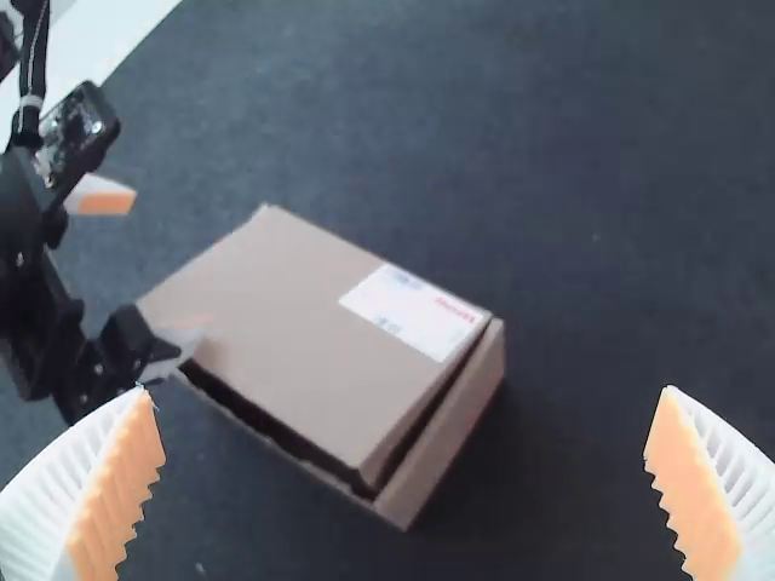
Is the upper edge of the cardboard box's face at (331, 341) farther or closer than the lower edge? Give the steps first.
Normal (right, down, forward): [-0.04, -0.65, -0.76]
Result: Farther

